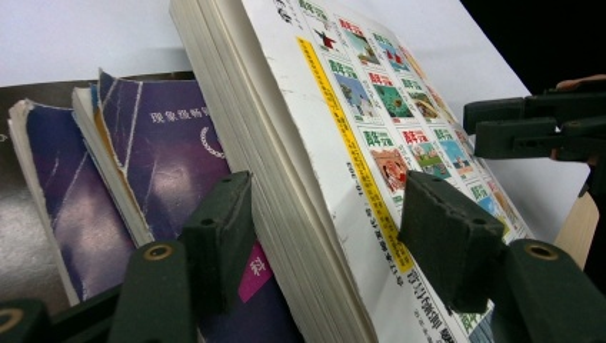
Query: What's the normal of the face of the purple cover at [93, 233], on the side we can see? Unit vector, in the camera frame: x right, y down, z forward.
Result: (0.51, -0.41, -0.75)
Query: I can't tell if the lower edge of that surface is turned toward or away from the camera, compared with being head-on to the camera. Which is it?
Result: Toward the camera.
